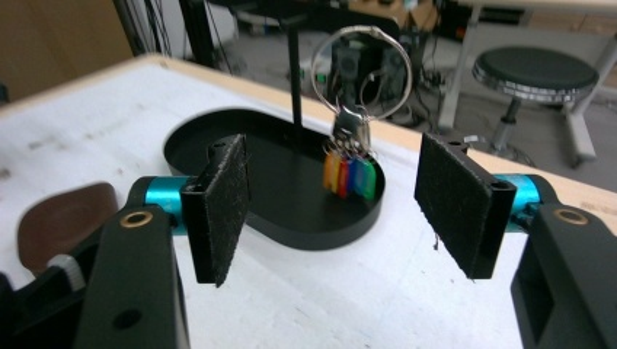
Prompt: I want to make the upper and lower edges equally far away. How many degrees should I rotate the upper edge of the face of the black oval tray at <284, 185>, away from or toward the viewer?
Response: Turn it toward the viewer by 47 deg.

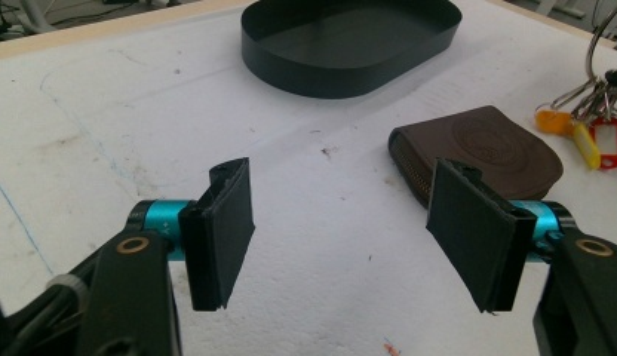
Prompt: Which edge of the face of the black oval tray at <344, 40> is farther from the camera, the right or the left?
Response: The right edge.

